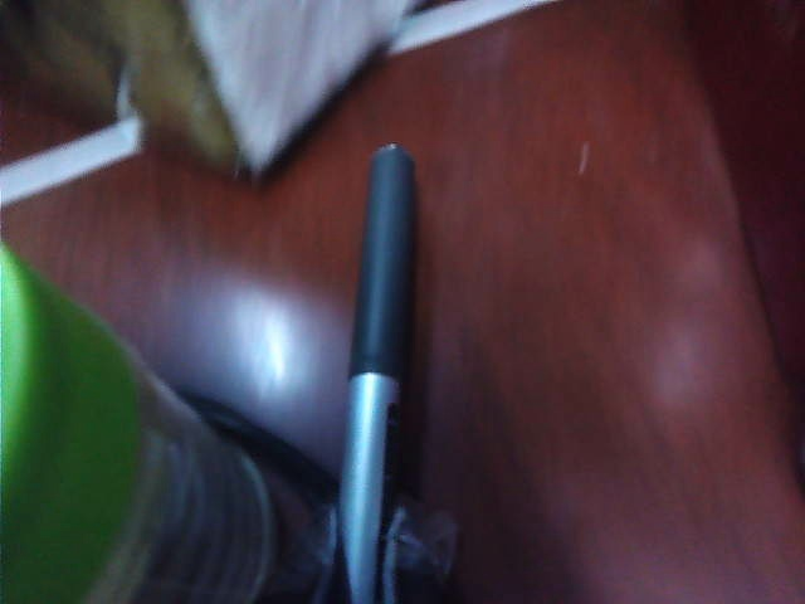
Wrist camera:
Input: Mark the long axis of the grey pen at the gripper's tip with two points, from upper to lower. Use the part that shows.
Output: column 396, row 145 and column 352, row 603
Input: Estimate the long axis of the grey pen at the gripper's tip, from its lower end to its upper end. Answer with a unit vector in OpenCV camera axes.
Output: [0.06, -0.87, 0.49]
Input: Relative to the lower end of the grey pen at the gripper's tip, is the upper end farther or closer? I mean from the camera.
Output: farther
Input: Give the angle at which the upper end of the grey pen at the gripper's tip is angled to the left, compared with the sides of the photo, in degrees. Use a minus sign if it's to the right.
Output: -5
